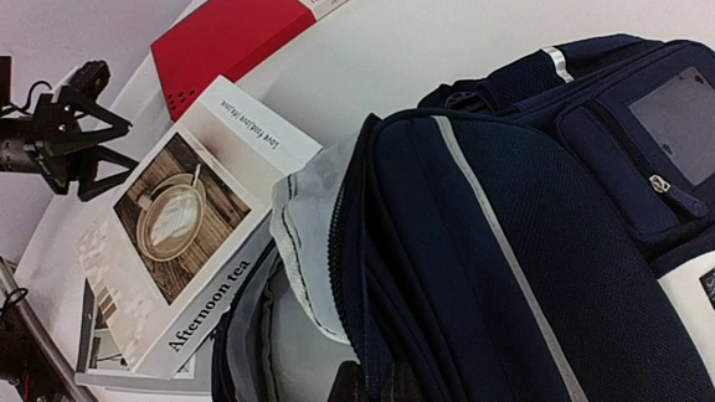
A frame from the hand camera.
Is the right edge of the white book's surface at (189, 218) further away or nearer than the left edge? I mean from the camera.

nearer

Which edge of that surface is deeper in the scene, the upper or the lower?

upper

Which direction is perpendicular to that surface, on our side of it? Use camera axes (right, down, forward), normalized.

[-0.32, -0.42, -0.85]

